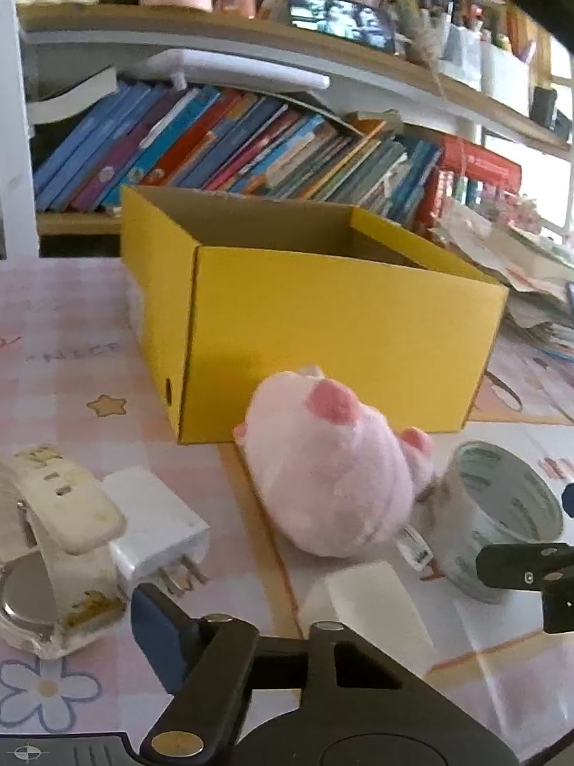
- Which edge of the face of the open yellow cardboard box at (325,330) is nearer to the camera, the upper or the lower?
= the upper edge
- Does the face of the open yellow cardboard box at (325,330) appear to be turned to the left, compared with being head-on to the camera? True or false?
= false
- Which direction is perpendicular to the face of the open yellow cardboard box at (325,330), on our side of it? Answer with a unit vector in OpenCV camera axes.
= (0.39, 0.52, -0.76)
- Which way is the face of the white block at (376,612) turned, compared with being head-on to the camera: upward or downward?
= upward
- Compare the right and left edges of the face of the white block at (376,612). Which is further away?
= the right edge
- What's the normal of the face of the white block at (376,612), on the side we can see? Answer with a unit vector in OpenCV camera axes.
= (0.23, -0.85, -0.48)
